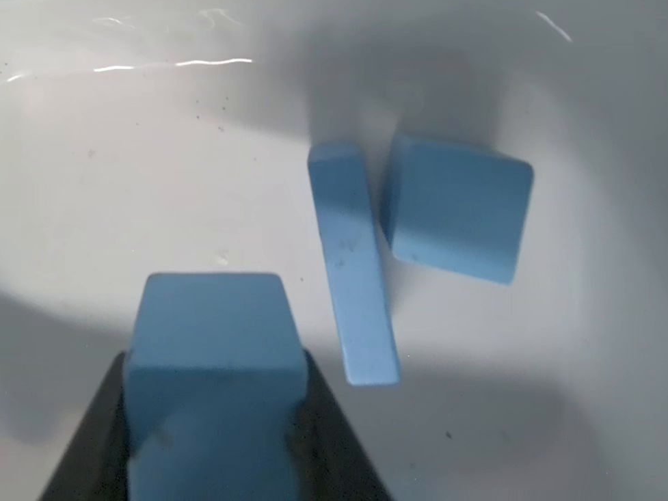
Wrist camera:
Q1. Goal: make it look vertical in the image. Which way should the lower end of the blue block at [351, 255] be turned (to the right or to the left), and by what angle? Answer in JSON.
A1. {"turn": "left", "degrees": 10}

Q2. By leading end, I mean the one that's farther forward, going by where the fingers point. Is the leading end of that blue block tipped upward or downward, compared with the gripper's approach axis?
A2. up

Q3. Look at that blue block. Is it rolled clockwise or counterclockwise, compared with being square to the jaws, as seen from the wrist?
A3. CCW

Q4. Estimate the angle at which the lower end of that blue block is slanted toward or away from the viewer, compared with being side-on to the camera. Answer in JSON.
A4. {"direction": "away", "degrees": 16}

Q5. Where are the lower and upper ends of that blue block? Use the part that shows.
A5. [373, 385] and [332, 142]

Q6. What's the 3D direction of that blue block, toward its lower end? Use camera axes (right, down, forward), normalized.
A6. (0.14, 0.96, 0.26)

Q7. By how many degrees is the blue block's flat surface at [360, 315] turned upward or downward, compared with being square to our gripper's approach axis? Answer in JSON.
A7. {"direction": "up", "degrees": 23}

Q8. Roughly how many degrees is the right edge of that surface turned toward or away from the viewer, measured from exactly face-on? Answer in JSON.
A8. {"direction": "away", "degrees": 3}

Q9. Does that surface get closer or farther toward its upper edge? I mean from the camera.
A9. closer

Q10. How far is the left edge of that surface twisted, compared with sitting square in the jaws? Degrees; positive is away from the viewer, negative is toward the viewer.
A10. 14

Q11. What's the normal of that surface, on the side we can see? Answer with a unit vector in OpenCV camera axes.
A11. (0.01, 0.32, -0.95)

